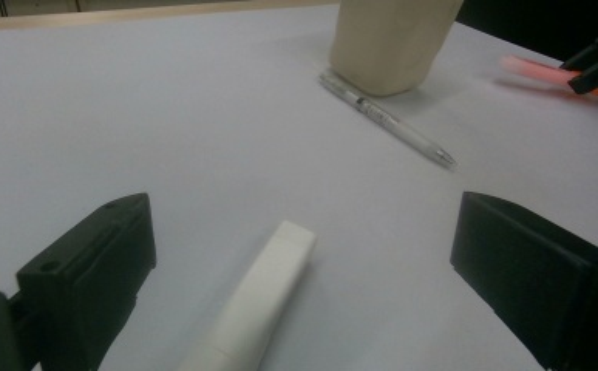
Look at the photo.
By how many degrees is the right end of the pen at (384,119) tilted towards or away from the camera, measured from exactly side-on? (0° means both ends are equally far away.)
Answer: 26 degrees towards
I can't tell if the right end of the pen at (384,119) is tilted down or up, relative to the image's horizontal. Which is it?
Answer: down
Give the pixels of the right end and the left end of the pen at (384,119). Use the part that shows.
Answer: (454,165) and (319,76)
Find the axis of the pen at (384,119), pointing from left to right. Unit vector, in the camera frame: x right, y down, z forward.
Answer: x=0.64, y=0.61, z=-0.47
